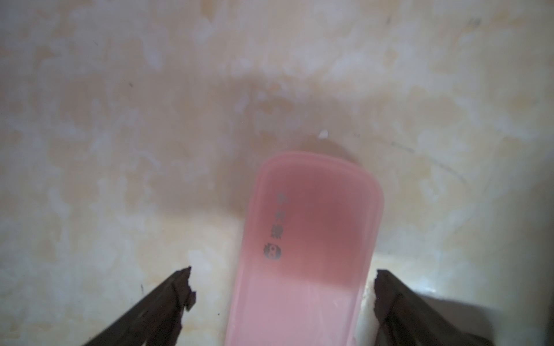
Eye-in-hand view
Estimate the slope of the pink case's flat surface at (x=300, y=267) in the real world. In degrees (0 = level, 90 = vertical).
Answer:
0°.
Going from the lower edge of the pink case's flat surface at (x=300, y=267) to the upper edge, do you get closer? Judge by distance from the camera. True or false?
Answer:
True.
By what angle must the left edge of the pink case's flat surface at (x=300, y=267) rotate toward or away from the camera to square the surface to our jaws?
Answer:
Turn it 9° toward the camera.
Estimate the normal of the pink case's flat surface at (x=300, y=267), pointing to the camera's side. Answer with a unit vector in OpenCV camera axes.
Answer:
x=-0.16, y=0.08, z=-0.98
